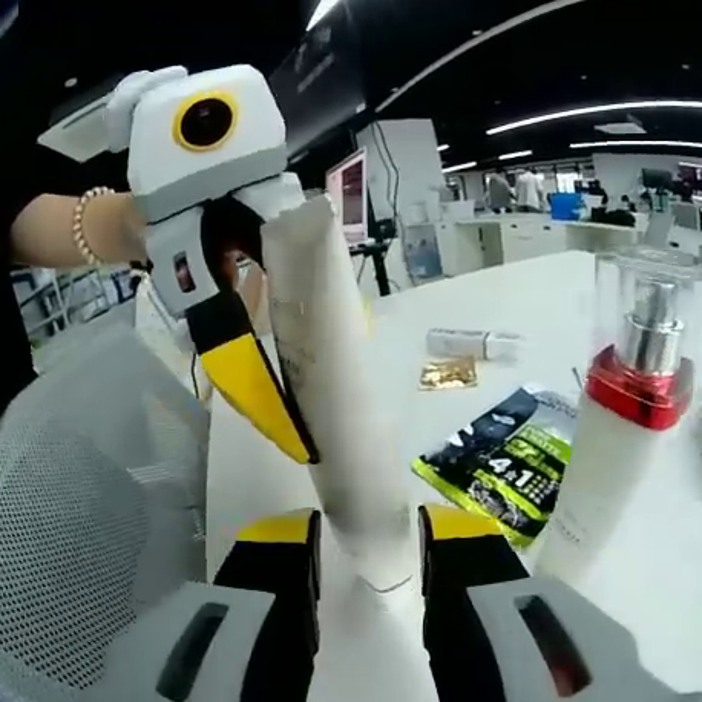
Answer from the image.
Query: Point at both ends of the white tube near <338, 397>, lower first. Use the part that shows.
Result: <392, 588> and <294, 202>
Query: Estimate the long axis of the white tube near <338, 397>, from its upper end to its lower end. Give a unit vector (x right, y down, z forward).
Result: [0.20, 0.93, 0.31]
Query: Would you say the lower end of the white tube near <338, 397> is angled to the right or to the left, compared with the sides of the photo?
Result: Right
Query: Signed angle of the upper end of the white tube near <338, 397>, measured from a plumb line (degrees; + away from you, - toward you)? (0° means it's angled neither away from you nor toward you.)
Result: 4
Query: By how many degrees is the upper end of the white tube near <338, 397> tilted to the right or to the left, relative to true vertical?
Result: Right by 2 degrees
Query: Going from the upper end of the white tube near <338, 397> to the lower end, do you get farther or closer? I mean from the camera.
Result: Farther
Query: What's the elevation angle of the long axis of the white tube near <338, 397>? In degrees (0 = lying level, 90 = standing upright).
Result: 86 degrees
